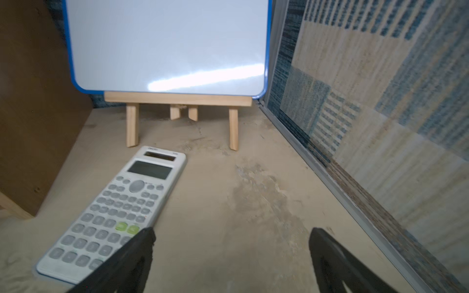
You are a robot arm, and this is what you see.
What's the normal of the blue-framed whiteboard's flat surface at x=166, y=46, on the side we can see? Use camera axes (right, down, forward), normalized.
(0.11, 0.20, -0.97)

